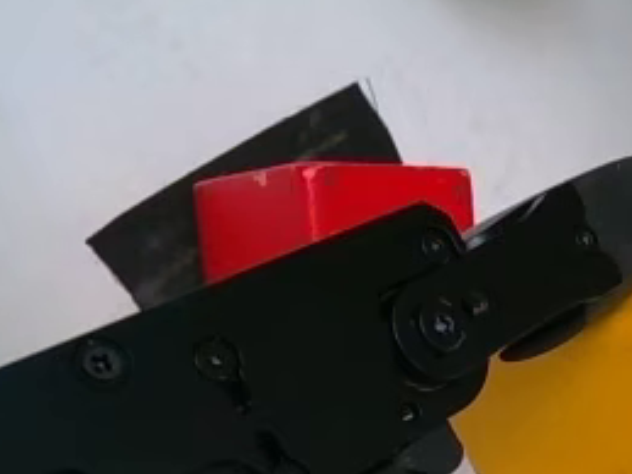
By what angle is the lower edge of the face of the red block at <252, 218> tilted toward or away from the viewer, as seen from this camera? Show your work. Normal (right, down, forward): x=-0.83, y=0.06, z=-0.56
Result: 6° away
